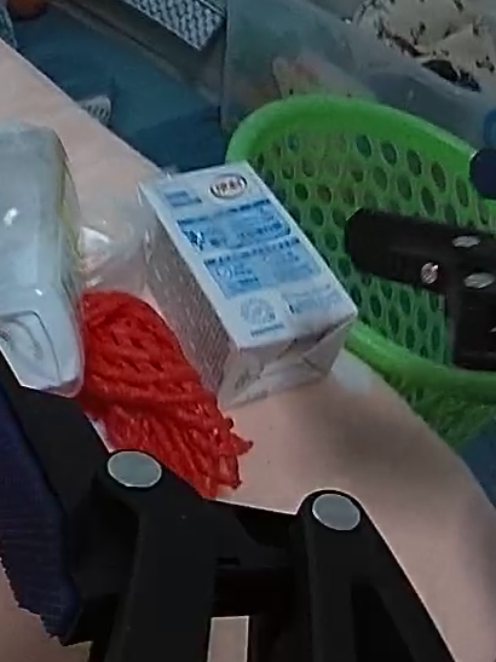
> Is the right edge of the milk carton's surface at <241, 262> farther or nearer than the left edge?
Farther
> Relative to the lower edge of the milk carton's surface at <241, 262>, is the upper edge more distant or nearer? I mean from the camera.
More distant
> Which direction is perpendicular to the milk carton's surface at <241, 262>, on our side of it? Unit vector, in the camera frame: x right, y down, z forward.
x=0.25, y=-0.67, z=-0.70
